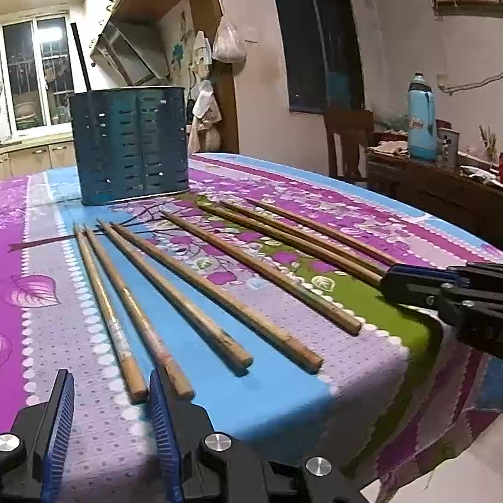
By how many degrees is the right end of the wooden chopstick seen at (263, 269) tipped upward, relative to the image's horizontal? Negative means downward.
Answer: -31
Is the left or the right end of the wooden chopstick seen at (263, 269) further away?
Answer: Left.
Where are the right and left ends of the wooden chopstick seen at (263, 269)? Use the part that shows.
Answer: (359, 332) and (161, 212)
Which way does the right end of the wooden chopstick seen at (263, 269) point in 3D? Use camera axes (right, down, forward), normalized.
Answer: [0.63, 0.33, -0.71]
